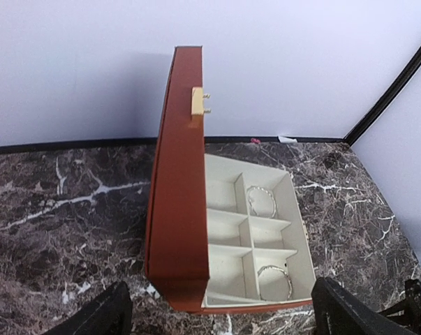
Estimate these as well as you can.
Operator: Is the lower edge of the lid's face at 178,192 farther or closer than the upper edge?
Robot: closer
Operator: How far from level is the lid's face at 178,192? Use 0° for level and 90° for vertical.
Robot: 16°
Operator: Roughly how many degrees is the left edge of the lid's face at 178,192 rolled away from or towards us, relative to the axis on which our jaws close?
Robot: towards by 6°
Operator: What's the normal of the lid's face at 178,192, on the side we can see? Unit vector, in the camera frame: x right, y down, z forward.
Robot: [0.07, -0.63, -0.77]
